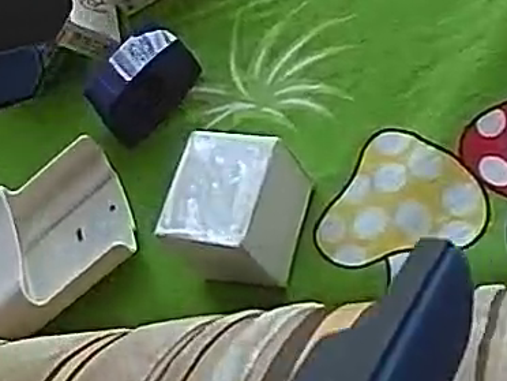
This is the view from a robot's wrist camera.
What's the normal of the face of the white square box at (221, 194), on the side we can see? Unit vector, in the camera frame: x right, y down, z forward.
[-0.45, -0.49, -0.75]
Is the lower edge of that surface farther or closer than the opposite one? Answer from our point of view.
Closer.
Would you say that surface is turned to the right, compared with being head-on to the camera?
No.
